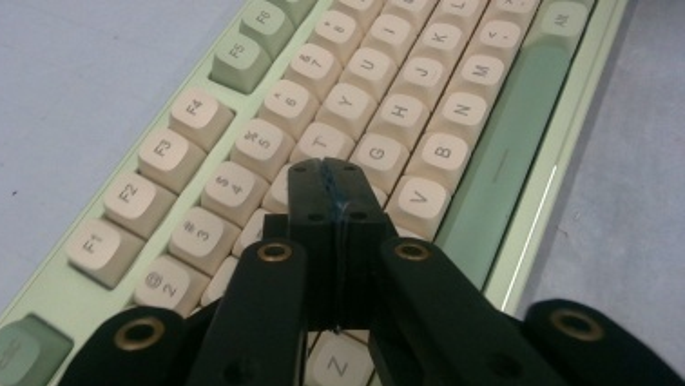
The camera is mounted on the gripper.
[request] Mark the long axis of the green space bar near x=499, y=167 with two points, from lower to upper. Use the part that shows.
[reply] x=453, y=277 and x=552, y=39
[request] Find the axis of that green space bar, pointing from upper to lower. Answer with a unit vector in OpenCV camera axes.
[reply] (-0.44, 0.81, -0.39)
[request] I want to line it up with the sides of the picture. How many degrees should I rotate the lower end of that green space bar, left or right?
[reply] Turn it 23° right.
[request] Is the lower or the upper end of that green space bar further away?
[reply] The upper end.
